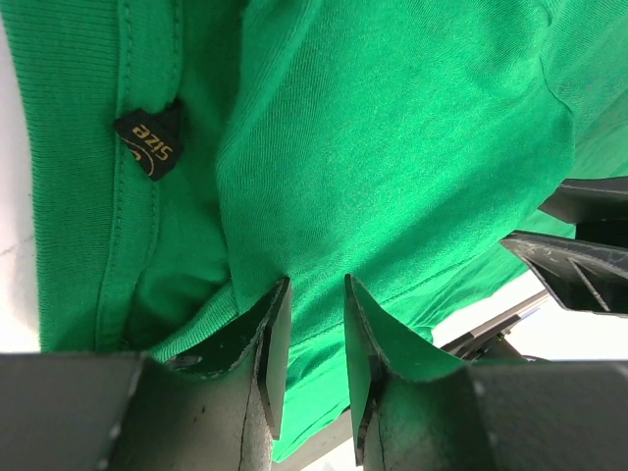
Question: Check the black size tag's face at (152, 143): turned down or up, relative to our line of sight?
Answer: down

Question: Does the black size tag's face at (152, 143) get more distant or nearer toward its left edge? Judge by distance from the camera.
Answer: nearer

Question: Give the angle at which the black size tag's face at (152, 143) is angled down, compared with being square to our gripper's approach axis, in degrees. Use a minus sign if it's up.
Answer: 3

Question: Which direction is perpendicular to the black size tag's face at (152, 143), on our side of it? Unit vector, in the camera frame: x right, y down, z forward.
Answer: (0.56, 0.65, -0.51)

